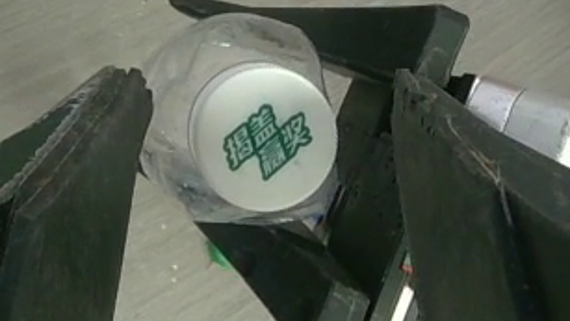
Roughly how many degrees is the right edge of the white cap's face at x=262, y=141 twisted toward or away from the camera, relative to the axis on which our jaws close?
8° away from the camera.

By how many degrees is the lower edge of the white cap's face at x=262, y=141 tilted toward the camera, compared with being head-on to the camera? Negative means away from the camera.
-8

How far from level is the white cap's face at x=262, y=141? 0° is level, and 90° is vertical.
23°.

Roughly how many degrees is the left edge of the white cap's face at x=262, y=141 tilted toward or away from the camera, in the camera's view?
8° toward the camera.

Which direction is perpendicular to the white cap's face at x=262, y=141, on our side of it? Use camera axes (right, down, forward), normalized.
[0.16, 0.15, -0.97]

